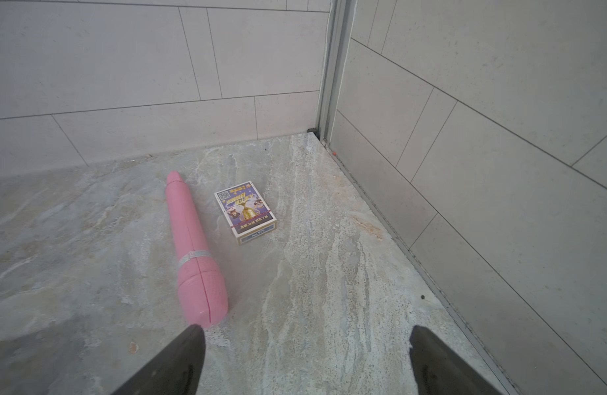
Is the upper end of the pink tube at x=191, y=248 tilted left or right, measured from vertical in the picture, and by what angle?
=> 14° left
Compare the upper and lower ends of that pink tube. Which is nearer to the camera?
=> Lower
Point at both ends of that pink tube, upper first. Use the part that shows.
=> x=172, y=171 and x=210, y=326
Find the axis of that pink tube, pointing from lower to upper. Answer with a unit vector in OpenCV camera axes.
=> (-0.49, -0.58, 0.65)
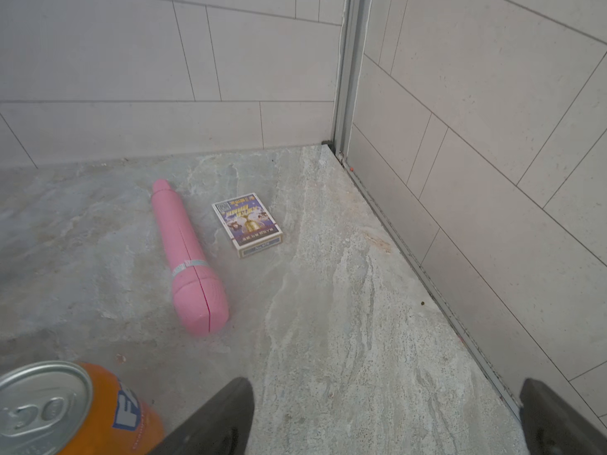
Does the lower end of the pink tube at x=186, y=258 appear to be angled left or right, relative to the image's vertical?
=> Right
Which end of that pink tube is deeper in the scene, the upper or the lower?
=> Upper
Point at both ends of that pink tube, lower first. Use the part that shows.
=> x=213, y=332 and x=158, y=179
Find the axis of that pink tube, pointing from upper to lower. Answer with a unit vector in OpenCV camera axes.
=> (0.44, 0.59, -0.68)
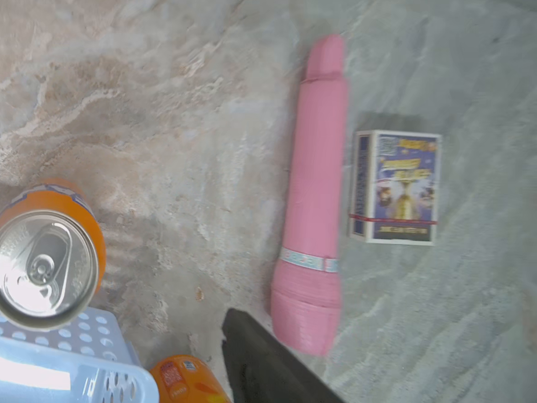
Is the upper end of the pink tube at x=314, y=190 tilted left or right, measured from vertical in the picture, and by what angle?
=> 5° right
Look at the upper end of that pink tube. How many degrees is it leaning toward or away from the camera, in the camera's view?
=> 3° away
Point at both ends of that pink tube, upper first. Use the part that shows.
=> x=327, y=35 and x=301, y=351
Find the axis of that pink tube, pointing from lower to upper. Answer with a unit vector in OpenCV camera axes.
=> (0.12, -0.99, 0.00)
